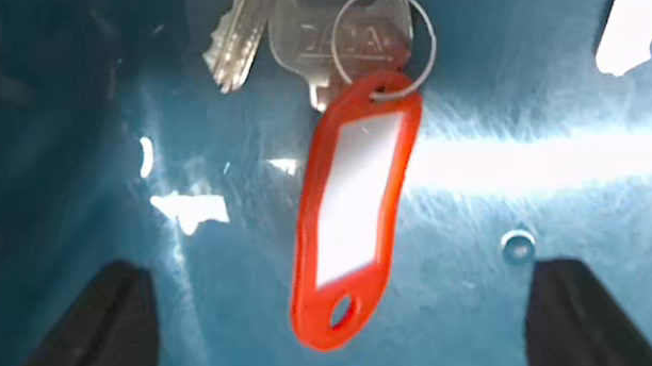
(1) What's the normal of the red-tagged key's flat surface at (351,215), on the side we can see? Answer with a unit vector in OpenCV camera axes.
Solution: (0.35, 0.52, -0.78)
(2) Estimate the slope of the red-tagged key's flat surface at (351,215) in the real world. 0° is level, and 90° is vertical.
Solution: 27°
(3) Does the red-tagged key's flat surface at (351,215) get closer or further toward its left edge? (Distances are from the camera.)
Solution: closer
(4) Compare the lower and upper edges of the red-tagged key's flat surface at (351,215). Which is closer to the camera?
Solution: upper
